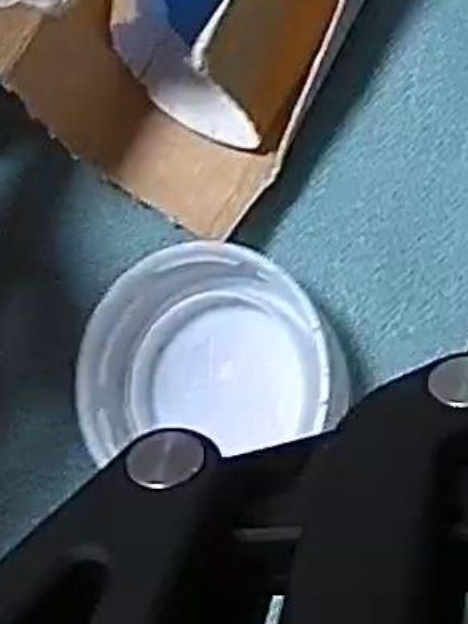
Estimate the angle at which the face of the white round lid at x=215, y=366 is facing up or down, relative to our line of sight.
up by 9 deg
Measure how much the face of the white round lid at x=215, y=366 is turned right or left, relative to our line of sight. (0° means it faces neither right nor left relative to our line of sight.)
left by 37 deg
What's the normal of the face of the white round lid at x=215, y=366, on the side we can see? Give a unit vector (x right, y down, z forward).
(-0.57, -0.18, -0.80)
